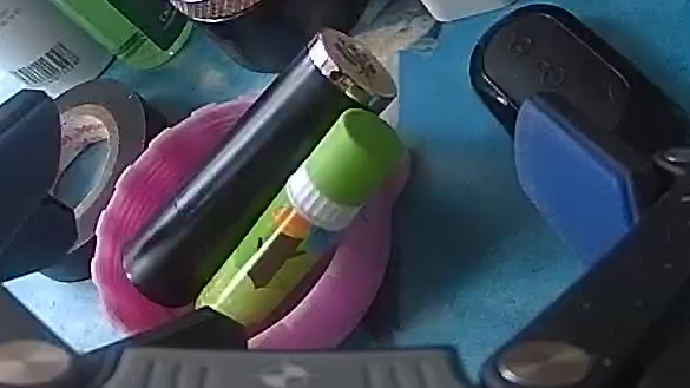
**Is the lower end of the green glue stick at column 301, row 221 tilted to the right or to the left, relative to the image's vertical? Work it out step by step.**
Ends: lower column 219, row 322; upper column 381, row 119
Result: Left

